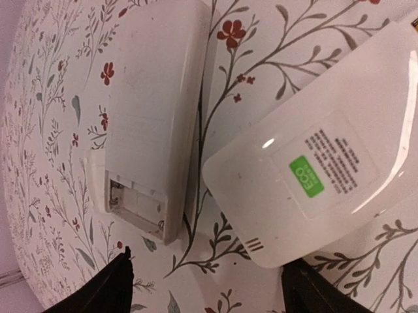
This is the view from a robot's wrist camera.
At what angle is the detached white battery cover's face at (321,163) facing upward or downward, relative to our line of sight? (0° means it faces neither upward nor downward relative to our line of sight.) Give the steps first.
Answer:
Normal (right, down, forward): x=-0.46, y=0.09, z=-0.89
Result: 7 deg down
